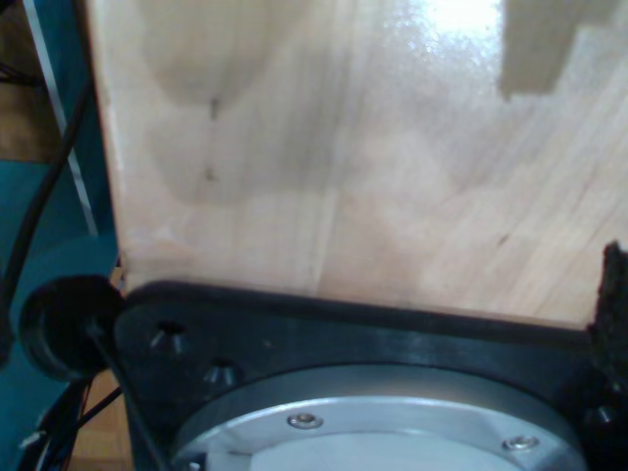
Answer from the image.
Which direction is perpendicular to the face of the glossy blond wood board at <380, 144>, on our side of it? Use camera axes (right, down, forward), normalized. [-0.03, 0.68, -0.73]
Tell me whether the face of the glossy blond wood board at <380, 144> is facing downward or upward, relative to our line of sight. downward
